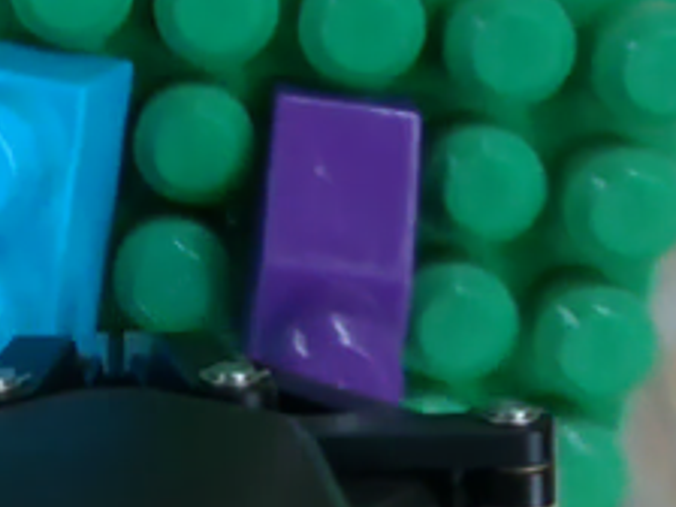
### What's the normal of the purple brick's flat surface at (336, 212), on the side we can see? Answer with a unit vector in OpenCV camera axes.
x=0.15, y=-0.14, z=-0.98

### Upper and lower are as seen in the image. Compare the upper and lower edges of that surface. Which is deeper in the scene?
The upper edge.

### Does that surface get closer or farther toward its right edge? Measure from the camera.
Farther.

